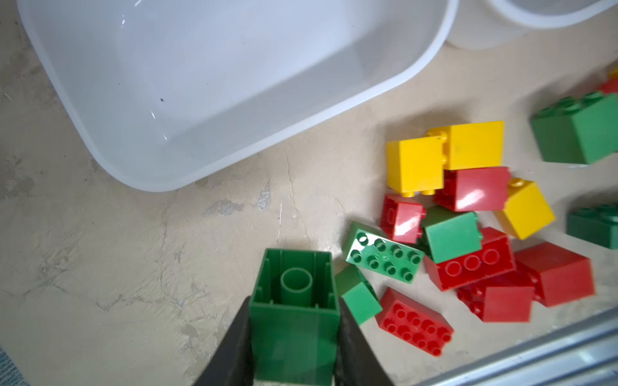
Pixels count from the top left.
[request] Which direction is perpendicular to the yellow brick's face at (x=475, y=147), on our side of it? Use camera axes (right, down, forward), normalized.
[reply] x=0.01, y=0.20, z=-0.98
